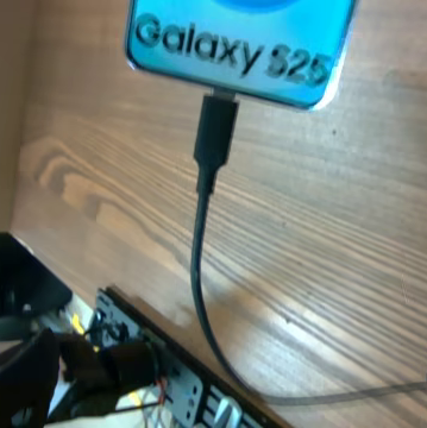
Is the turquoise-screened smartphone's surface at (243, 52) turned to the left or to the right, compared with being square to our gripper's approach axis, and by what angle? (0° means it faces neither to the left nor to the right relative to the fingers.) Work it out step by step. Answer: Normal (right, down, forward): x=-0.18, y=0.21, z=-0.96
Fingers: x=0.08, y=-0.42, z=0.91
Result: To the left by 6°
